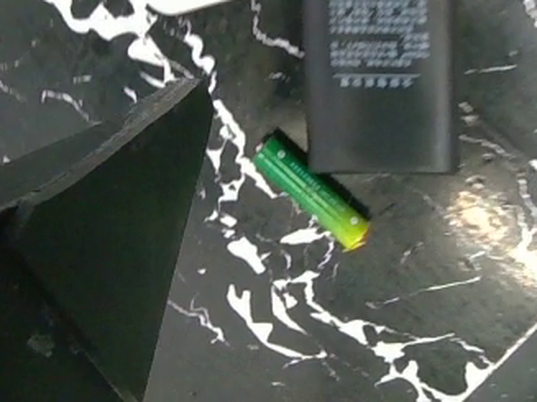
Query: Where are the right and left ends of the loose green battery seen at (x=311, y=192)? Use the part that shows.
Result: (x=365, y=241) and (x=259, y=144)
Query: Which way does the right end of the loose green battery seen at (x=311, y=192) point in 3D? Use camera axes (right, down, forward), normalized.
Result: [0.74, 0.67, 0.06]
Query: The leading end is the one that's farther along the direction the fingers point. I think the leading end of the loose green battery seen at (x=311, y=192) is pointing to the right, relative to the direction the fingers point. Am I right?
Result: No
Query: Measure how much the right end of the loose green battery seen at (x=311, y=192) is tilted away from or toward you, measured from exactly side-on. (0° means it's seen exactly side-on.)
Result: Away by 6 deg
